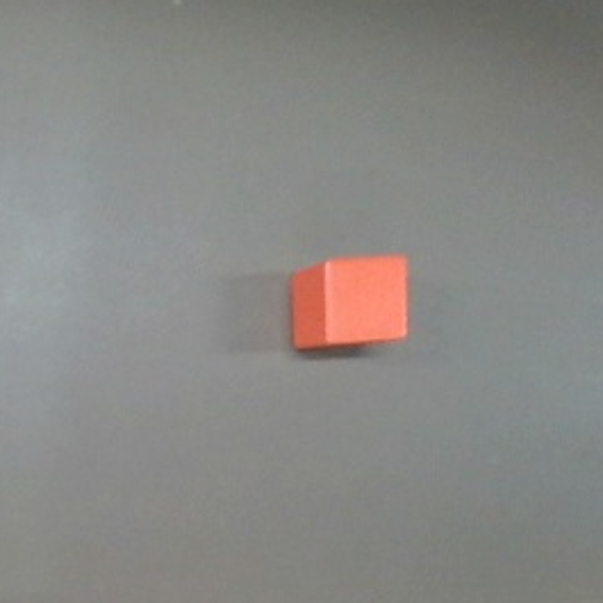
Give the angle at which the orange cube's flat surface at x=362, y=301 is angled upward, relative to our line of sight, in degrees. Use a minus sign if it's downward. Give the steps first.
Normal (right, down, forward): x=0.36, y=-0.08, z=-0.93
Result: 5
